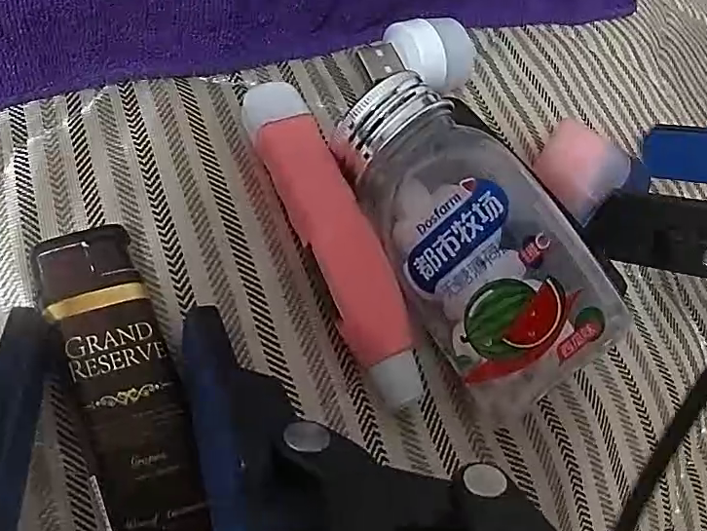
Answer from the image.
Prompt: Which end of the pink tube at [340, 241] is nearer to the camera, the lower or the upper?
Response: Lower.

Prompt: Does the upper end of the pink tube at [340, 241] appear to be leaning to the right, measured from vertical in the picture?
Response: No.

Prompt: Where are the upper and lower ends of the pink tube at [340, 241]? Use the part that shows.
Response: [259, 84] and [411, 402]

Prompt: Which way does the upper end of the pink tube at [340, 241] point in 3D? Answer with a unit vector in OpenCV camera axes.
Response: (-0.42, -0.87, 0.27)

